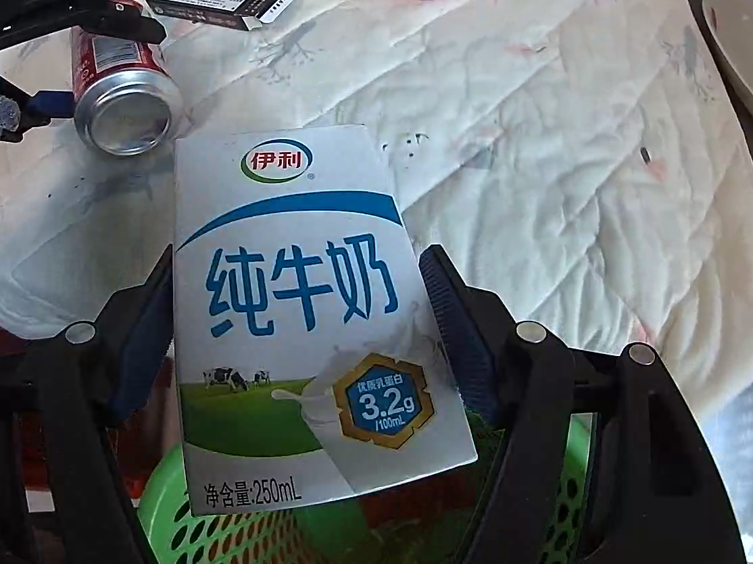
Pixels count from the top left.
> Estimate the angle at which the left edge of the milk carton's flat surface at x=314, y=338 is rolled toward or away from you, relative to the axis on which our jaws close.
Toward by 4 deg.
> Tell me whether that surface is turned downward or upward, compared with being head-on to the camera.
Up.
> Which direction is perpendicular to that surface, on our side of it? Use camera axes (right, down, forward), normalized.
(0.22, -0.35, -0.91)
